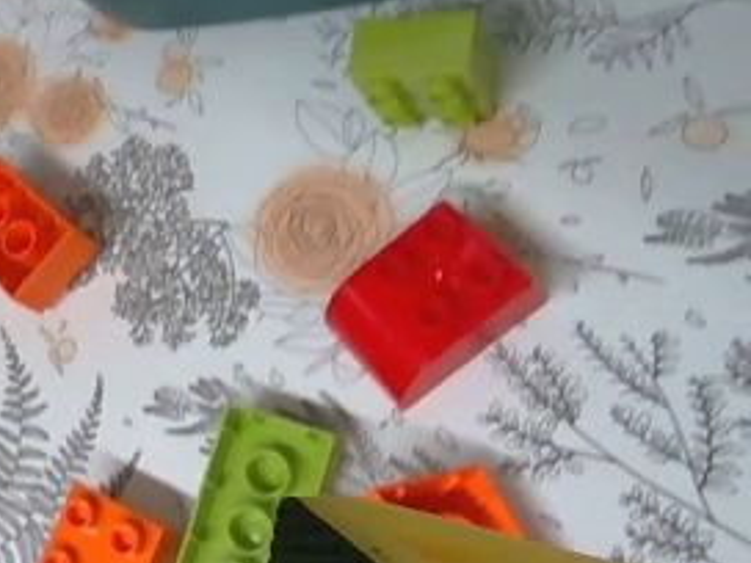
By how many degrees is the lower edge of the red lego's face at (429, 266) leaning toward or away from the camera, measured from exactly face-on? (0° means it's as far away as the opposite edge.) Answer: Toward the camera by 15°
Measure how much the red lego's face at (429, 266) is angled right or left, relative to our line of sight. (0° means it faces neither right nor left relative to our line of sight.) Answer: Left by 12°
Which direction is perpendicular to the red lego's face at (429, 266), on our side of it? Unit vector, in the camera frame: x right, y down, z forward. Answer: [-0.24, -0.25, -0.94]
